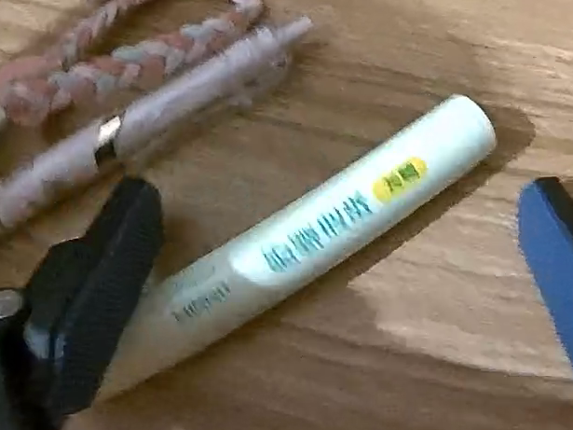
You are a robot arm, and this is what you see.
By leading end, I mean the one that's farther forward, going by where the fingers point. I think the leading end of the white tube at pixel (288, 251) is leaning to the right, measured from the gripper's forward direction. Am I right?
yes
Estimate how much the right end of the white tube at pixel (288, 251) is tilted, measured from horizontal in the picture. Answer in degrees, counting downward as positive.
-33
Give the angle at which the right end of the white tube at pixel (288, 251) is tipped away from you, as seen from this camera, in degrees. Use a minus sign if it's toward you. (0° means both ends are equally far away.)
3
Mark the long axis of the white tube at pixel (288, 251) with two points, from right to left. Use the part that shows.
(483, 111) and (84, 375)
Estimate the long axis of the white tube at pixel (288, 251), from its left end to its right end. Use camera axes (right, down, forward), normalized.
(0.83, -0.56, 0.08)
